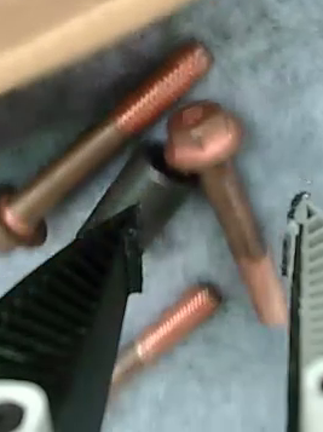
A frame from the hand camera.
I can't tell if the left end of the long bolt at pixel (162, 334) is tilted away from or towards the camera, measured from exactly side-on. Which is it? away
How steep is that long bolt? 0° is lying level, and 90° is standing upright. 5 deg
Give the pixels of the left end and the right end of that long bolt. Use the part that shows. (105, 383) and (217, 289)
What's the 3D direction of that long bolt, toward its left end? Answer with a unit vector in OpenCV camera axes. x=-0.69, y=0.63, z=0.37
